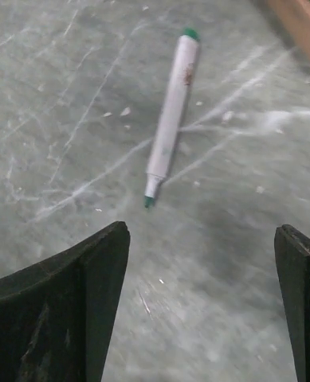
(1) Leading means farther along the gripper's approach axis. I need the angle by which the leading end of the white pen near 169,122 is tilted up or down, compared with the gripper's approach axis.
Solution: up by 40°
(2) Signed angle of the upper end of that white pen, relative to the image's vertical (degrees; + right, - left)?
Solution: 14
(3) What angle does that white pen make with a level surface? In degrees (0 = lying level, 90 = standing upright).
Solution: 3°
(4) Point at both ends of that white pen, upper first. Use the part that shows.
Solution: 193,29 and 147,208
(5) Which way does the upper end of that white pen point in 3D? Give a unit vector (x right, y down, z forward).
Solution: x=0.24, y=-0.97, z=-0.05
